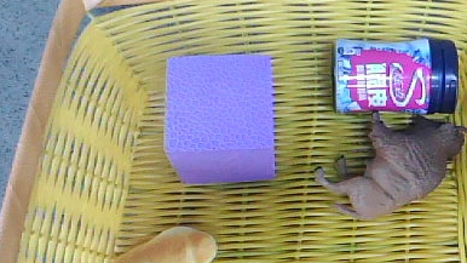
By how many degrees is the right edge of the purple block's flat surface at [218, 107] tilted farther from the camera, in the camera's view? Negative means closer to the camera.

-8

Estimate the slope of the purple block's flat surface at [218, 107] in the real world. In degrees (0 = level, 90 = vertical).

4 degrees

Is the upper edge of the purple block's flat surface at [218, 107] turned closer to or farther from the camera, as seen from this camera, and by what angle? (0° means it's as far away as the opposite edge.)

Farther from the camera by 27 degrees

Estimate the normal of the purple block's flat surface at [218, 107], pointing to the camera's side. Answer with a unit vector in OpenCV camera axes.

(-0.10, -0.41, -0.91)

